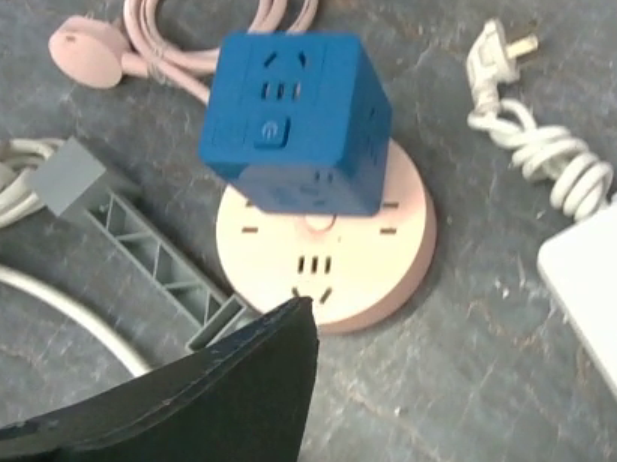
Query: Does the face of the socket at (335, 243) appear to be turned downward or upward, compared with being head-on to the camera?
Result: up
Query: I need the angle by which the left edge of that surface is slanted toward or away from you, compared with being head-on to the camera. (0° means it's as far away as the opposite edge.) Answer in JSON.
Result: {"direction": "away", "degrees": 18}
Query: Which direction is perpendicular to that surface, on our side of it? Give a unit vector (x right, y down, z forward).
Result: [-0.34, -0.29, -0.90]
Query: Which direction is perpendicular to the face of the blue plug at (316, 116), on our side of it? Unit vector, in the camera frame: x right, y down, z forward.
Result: [-0.33, -0.30, -0.89]
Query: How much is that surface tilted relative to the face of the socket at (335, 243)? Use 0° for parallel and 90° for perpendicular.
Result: 1 degree
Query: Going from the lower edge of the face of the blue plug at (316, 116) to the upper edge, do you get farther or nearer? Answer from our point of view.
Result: farther
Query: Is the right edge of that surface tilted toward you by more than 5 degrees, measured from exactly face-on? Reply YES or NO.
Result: YES
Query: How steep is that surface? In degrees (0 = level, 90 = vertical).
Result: 1 degree
